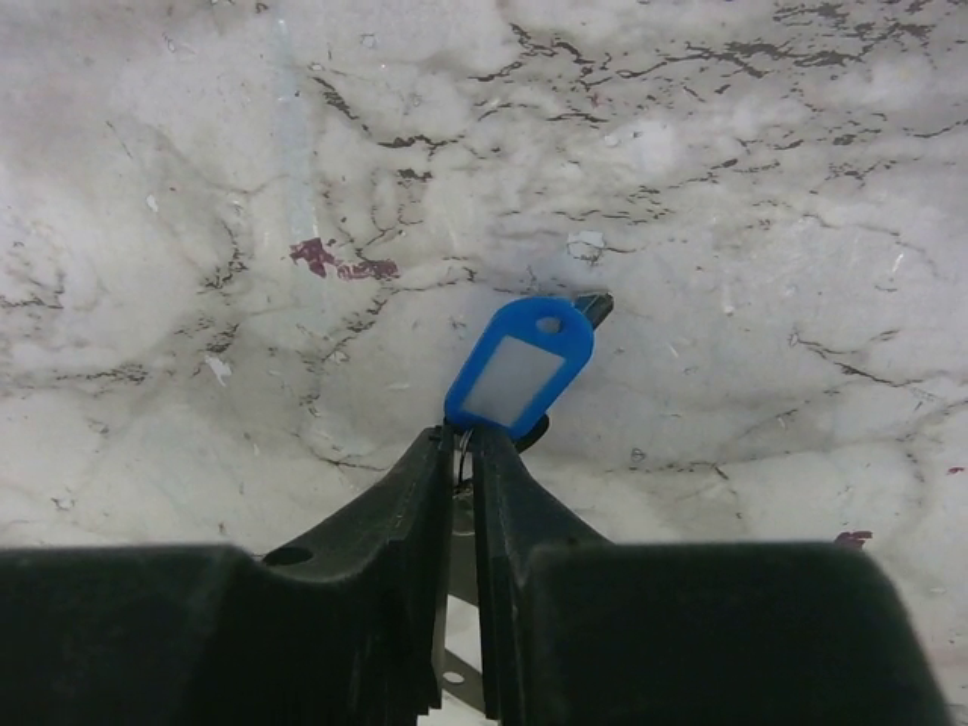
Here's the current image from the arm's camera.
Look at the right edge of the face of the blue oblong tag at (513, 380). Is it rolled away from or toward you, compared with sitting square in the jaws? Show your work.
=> Normal (right, down, forward): x=-0.20, y=0.58, z=-0.79
Line between the fingertips: x=1.00, y=-0.02, z=-0.02
Result: Toward.
